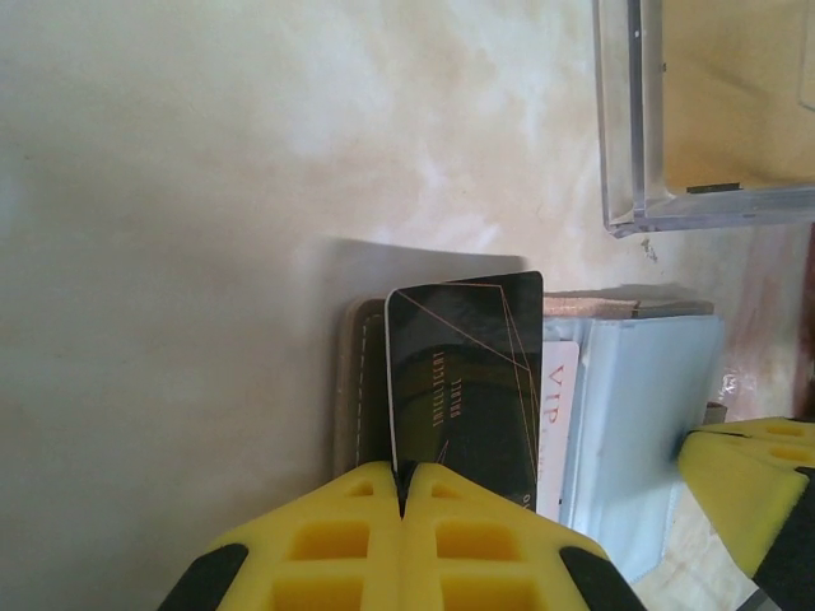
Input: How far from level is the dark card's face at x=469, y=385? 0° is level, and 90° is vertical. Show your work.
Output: Normal (right, down, forward): (0.60, 0.05, -0.80)
Up: (0.62, 0.15, -0.77)
Result: 6 deg
